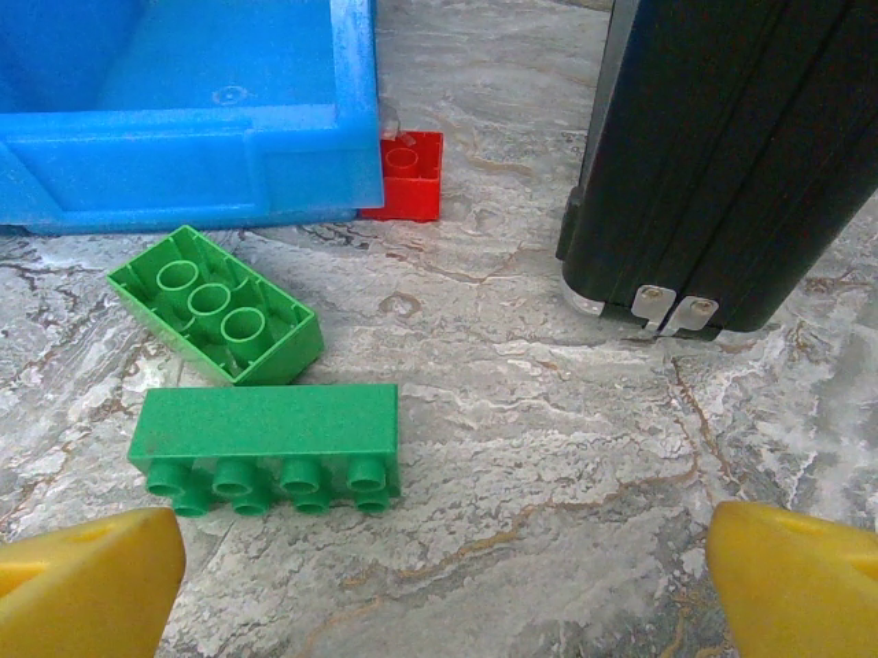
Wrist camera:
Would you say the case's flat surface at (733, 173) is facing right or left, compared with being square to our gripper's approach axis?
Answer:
Left.
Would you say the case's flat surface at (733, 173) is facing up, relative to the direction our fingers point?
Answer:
No.
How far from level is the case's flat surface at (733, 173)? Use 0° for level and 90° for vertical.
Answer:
88 deg.
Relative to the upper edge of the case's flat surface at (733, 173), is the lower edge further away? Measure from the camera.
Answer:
Yes.
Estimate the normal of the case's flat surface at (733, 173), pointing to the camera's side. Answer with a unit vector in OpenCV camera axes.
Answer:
(-0.26, 0.79, -0.55)
